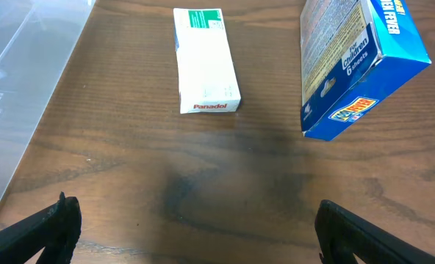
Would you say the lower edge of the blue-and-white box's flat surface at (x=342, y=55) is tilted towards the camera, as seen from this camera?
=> yes
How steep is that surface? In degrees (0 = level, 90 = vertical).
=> 87 deg
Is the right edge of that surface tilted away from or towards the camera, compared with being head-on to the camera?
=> towards
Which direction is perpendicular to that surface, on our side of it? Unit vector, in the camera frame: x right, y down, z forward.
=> x=-0.99, y=-0.16, z=-0.02
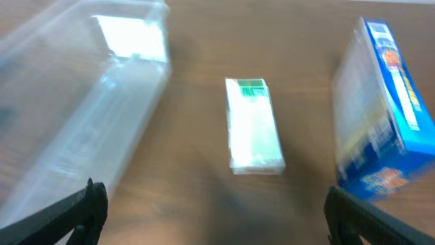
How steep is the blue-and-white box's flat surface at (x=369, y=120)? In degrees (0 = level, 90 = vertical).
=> 89 deg
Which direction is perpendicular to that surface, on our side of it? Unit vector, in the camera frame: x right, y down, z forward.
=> x=-0.96, y=-0.19, z=0.18
